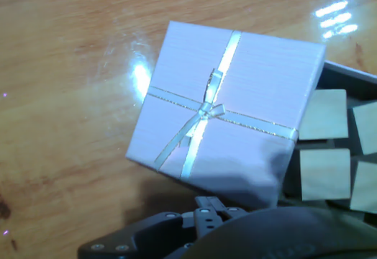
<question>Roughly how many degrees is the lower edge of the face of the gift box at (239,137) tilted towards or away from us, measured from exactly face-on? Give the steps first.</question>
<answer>Normal (right, down, forward): [-0.31, -0.12, -0.94]
Result: towards by 6°</answer>
